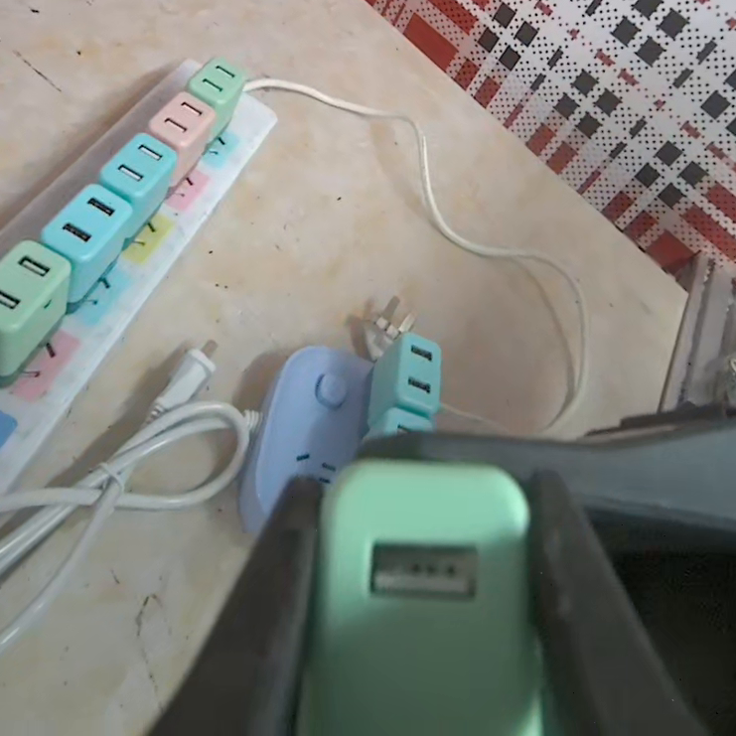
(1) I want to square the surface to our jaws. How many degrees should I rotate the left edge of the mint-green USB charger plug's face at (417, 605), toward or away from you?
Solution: Turn it 3° away from me.
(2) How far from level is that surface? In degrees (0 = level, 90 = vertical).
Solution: 33°.
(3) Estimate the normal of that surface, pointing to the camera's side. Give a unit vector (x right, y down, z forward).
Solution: x=0.00, y=-0.13, z=-0.99
